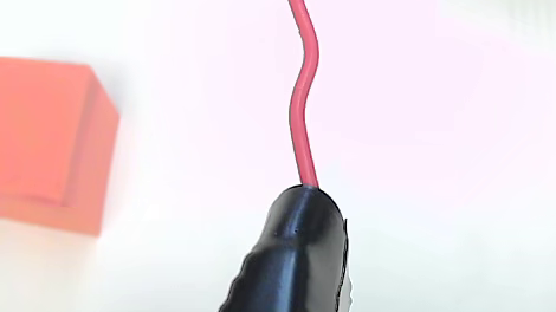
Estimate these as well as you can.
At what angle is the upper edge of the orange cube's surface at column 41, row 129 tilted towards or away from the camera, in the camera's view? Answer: 23° away
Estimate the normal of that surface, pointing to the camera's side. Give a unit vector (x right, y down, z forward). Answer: (-0.05, -0.33, -0.94)
